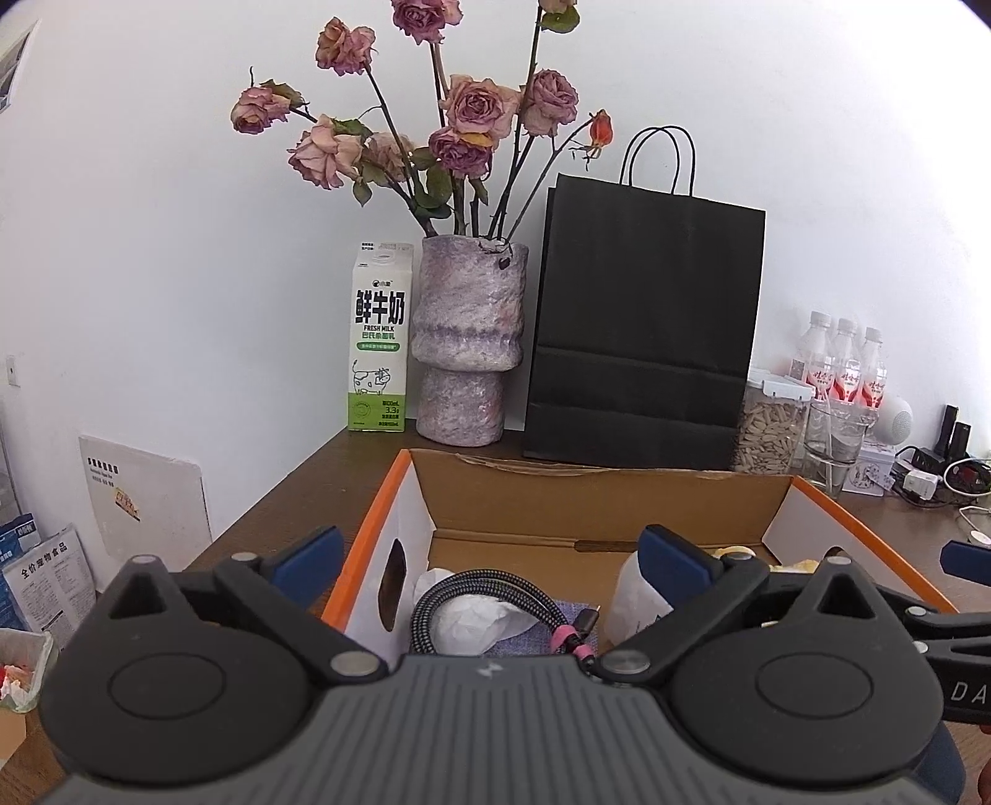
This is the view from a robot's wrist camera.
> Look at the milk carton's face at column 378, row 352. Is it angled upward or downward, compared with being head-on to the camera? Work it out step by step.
Normal (right, down, forward): [0.16, 0.25, -0.95]
Result: downward
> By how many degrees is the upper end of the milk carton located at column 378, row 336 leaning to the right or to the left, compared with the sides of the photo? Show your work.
Ends: upper column 383, row 242; lower column 376, row 430
Result: 2° to the right
